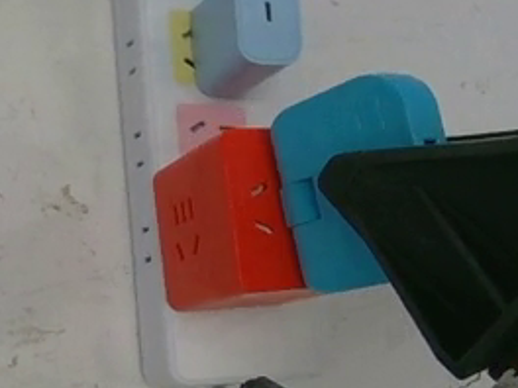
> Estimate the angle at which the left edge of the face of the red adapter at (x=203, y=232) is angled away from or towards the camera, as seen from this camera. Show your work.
Normal (right, down, forward): [-0.84, 0.05, -0.53]
Result: Away by 61 degrees.
